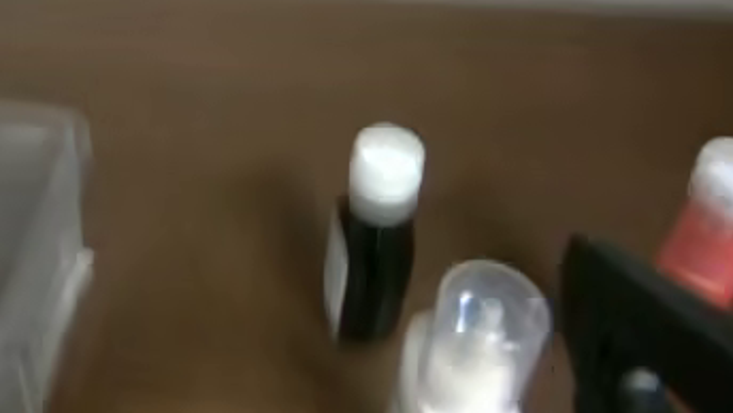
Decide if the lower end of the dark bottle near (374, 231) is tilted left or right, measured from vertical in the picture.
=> left
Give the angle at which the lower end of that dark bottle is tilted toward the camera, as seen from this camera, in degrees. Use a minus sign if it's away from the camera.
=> -41
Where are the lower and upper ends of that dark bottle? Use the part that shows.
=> (355, 344) and (391, 125)
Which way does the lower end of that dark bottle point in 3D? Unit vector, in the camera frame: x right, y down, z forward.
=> x=-0.14, y=0.77, z=0.62
